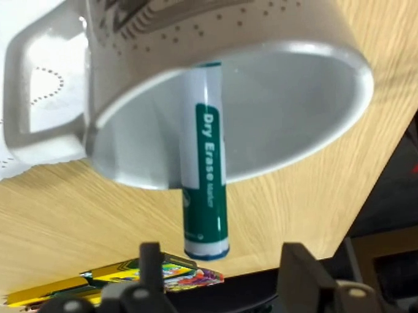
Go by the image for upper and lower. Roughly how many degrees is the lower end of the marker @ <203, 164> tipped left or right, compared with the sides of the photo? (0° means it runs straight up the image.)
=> 0°.
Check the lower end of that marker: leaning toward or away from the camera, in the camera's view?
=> Away.
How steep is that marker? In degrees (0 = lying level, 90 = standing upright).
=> 54°.
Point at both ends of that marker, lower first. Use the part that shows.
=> <204, 260> and <203, 63>
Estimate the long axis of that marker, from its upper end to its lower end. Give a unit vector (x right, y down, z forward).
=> [0.01, 0.98, 0.20]
